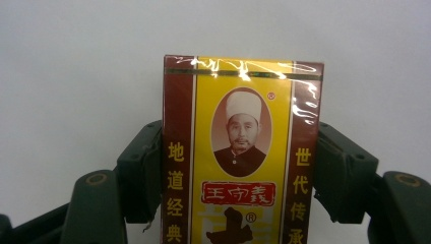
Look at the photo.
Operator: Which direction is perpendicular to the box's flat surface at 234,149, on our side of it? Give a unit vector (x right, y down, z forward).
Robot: (0.02, 0.13, -0.99)
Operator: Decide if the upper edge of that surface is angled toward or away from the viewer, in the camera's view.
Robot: toward
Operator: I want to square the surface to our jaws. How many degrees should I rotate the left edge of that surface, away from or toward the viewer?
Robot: turn it 1 degree away from the viewer
